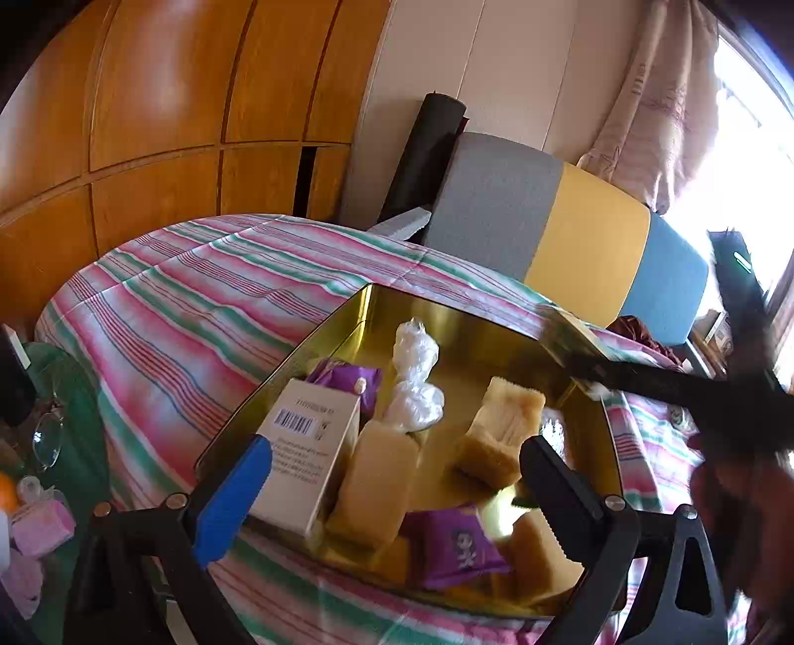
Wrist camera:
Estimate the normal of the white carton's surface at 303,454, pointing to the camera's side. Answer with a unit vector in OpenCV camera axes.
[0.15, -0.83, -0.53]
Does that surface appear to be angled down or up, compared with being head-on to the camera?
Up.
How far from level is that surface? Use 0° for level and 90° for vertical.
4°.
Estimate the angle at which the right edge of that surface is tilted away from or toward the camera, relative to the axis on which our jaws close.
7° away from the camera.
